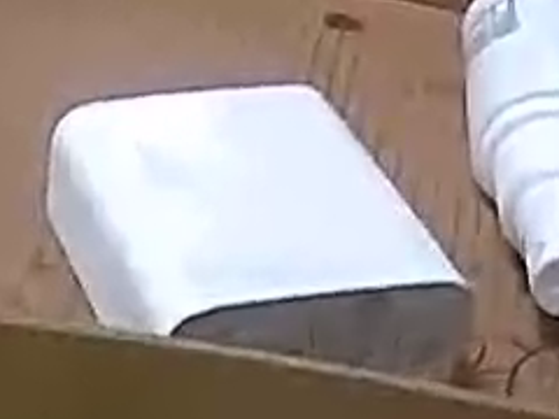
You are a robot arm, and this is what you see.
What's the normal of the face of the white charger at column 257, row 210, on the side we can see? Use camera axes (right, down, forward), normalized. [0.13, -0.80, -0.58]
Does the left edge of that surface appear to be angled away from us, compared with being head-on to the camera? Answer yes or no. no
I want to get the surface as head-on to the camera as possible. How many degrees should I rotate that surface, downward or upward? turn it 54 degrees down
